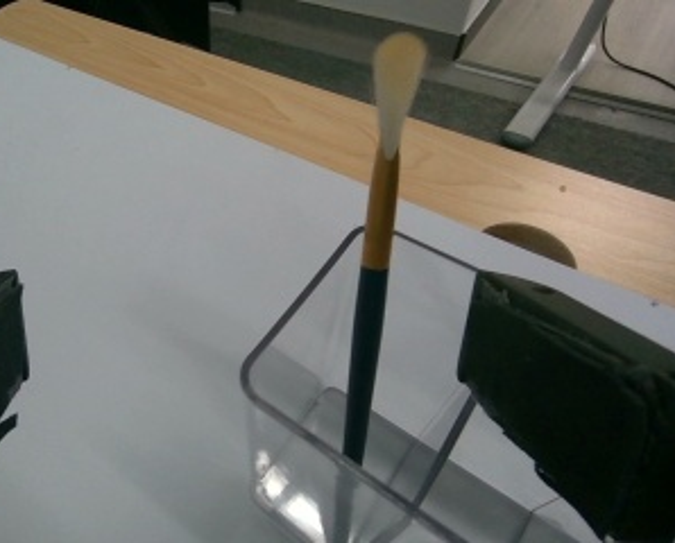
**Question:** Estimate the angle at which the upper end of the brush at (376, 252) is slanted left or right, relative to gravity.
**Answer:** Left by 10 deg

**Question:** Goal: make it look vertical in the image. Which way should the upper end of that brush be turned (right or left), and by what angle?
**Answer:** Turn it left by 7 deg

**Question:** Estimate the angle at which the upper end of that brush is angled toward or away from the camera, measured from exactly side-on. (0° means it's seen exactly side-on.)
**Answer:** Toward the camera by 26 deg

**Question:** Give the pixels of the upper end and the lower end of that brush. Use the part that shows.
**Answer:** (403, 32) and (350, 460)

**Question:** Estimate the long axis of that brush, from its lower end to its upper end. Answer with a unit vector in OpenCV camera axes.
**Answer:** x=0.08, y=-0.90, z=-0.42

